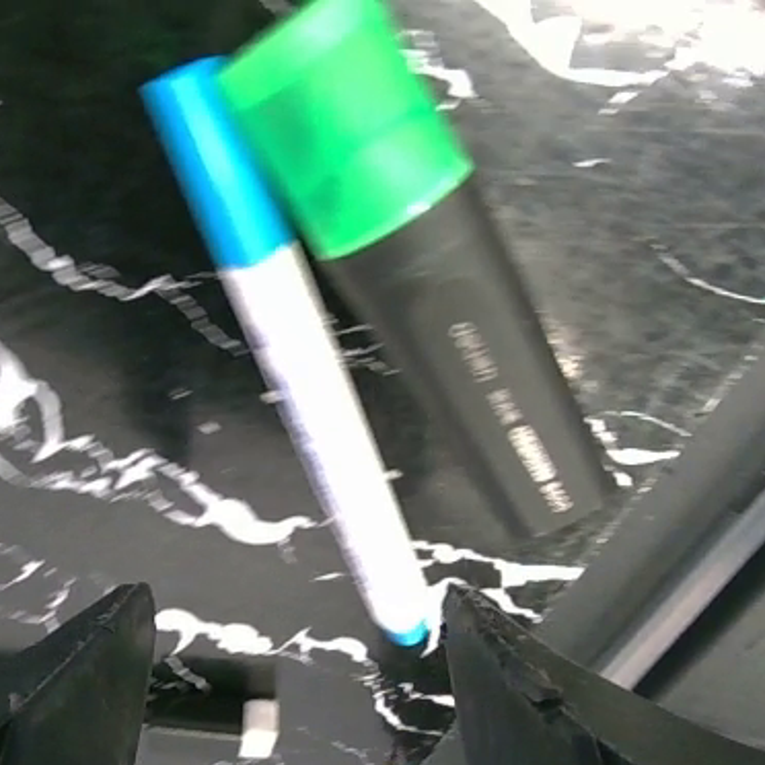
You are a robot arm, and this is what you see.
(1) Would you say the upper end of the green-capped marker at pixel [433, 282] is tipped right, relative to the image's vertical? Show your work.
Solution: Ends: upper [277, 21]; lower [573, 520]
Result: nope
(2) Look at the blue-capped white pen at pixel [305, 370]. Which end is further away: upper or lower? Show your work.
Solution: Ends: upper [181, 67]; lower [416, 644]
Axis, lower to upper (right, down, forward): [-0.30, -0.84, -0.46]
Result: lower
